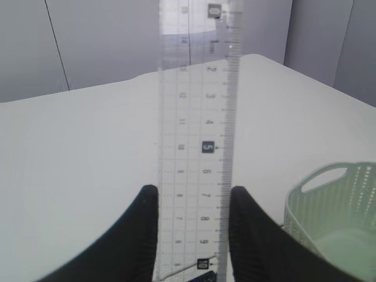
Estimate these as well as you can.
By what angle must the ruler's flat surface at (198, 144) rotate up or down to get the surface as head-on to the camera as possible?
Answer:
Turn it 13° up
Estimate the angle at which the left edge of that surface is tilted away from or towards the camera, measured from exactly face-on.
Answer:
3° towards the camera
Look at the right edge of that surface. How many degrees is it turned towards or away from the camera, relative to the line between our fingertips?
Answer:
1° away from the camera
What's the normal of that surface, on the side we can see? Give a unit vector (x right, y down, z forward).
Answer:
(0.02, 0.21, -0.98)
